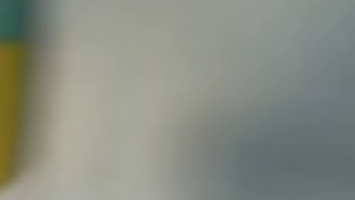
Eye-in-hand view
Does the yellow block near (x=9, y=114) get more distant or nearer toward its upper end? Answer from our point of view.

Nearer

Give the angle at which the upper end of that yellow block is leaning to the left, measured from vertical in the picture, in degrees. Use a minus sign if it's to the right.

-3

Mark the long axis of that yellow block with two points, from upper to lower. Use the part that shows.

(x=13, y=43) and (x=6, y=184)

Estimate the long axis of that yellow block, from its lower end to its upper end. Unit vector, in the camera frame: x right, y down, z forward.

x=0.13, y=-0.97, z=-0.20

